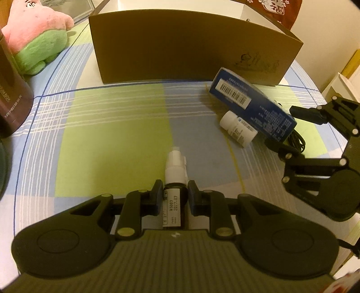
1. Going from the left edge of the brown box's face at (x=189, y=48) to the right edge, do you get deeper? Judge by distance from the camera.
yes
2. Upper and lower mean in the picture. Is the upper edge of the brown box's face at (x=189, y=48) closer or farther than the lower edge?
closer
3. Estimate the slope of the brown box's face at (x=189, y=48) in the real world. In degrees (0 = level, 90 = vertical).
88 degrees
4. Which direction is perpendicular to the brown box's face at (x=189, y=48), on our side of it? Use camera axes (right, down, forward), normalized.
[0.15, 0.90, -0.42]
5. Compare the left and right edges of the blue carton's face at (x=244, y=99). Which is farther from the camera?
the left edge
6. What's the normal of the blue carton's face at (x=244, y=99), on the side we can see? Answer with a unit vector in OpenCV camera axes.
[-0.60, 0.33, -0.72]
